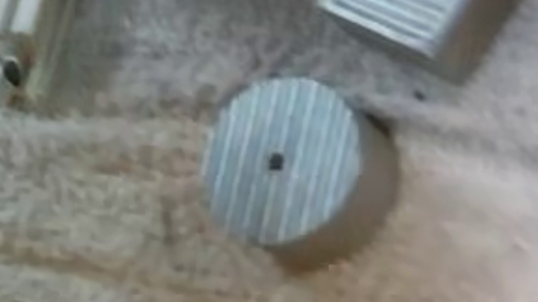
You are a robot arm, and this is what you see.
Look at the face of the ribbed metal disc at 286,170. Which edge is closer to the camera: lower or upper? lower
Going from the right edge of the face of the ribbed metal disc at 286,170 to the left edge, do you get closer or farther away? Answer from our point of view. farther away
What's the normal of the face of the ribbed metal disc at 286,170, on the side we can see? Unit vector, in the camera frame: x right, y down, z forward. [-0.47, -0.27, -0.84]
